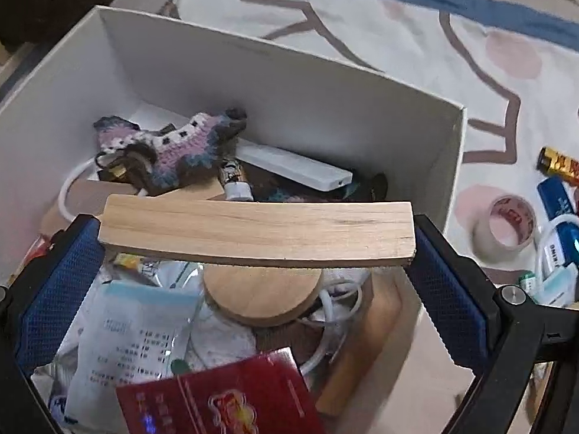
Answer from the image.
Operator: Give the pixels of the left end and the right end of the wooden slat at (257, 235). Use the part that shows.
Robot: (100, 220) and (414, 234)
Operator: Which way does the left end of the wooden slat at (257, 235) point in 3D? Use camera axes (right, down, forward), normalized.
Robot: (-1.00, -0.03, 0.00)
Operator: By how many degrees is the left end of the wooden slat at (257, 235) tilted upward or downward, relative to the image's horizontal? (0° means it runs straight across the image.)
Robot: up by 3 degrees
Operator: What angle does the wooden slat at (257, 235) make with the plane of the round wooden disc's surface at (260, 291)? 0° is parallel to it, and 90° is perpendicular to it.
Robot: 3 degrees
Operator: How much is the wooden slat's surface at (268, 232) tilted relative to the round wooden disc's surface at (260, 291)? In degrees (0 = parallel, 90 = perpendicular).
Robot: 9 degrees
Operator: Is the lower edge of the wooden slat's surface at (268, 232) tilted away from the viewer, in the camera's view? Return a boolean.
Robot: false
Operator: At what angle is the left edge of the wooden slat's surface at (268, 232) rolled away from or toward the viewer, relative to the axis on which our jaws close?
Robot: away by 4 degrees
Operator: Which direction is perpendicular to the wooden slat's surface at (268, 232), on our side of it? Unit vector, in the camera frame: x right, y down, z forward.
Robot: (0.02, -0.38, -0.93)
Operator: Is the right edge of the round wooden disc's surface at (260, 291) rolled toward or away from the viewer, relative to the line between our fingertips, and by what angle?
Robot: toward by 7 degrees
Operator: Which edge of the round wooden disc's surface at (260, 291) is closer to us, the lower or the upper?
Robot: lower
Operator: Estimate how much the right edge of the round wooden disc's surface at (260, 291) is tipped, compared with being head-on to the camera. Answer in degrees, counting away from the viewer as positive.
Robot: -6
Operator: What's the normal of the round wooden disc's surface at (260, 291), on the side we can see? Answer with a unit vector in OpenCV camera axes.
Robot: (-0.04, -0.51, -0.86)
